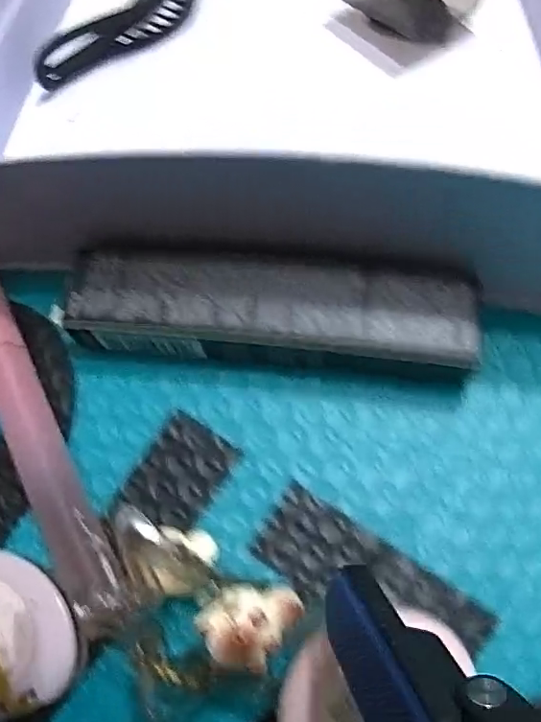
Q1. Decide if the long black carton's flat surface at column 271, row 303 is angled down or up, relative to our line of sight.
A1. Up.

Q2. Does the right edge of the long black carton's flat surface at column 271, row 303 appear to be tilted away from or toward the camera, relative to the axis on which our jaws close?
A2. Toward.

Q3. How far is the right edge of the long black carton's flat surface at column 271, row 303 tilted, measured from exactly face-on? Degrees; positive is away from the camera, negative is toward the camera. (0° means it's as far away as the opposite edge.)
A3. -5

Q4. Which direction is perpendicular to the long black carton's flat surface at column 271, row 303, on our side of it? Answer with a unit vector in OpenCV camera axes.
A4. [-0.08, -0.31, -0.95]

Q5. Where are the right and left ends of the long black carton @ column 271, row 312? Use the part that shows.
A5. column 481, row 335 and column 59, row 298

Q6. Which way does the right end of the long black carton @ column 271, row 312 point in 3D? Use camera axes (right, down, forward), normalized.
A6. [0.99, 0.10, -0.12]

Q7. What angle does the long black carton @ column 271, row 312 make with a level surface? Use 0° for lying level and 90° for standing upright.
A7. 1 deg.

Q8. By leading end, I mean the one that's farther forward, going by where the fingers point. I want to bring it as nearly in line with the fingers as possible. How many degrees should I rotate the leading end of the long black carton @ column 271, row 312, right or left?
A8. Turn it 71 deg right.

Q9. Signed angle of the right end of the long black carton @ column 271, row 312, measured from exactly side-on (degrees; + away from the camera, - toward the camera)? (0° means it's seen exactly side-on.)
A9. -8

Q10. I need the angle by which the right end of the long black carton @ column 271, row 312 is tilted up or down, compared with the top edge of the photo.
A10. 5 deg down.

